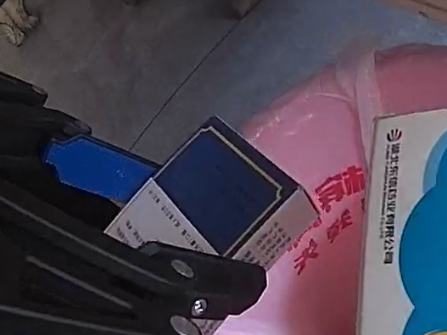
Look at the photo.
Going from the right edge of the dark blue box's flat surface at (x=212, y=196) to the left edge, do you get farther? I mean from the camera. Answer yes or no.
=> yes
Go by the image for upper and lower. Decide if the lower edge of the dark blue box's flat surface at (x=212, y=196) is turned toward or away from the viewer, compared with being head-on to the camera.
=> toward the viewer
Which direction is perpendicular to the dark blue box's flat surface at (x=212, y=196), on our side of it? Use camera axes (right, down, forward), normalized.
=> [-0.46, -0.56, -0.69]
